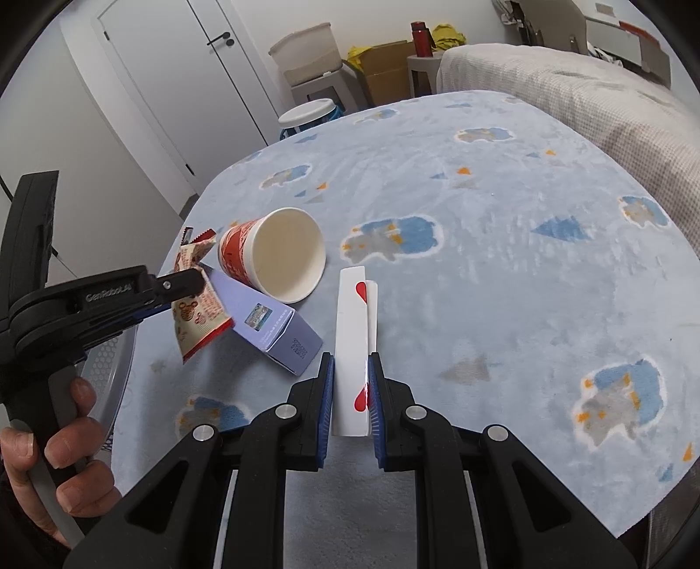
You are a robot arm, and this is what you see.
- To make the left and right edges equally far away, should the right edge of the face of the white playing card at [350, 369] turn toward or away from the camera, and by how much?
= Turn it 7° away from the camera.
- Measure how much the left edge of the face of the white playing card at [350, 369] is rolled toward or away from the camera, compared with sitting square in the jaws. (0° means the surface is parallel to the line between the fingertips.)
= 7° away.
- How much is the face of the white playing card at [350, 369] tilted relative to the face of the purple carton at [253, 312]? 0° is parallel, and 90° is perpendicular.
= 12°.
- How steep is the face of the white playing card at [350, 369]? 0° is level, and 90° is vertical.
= 13°.
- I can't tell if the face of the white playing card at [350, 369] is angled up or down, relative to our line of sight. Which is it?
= Up.
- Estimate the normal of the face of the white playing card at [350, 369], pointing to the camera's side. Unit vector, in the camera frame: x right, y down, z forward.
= x=-0.12, y=-0.51, z=-0.85
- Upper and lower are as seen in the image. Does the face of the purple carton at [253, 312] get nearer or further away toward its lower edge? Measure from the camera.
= Nearer.
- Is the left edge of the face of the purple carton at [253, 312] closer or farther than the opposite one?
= Farther.
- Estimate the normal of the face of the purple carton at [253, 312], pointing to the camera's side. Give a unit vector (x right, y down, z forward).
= x=-0.31, y=-0.57, z=-0.76
